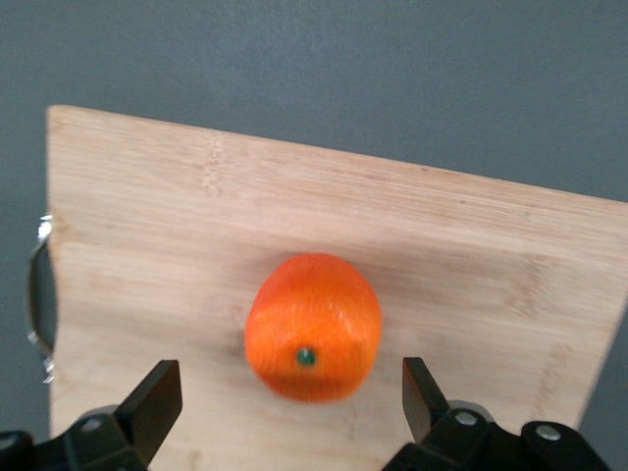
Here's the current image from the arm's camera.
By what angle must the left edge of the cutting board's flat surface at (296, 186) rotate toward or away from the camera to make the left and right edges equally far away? Turn it toward the camera by 6 degrees
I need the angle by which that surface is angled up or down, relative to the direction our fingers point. Down by 9 degrees
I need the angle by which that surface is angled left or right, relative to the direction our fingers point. Left by 3 degrees
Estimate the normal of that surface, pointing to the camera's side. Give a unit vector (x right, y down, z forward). (-0.05, 0.23, -0.97)
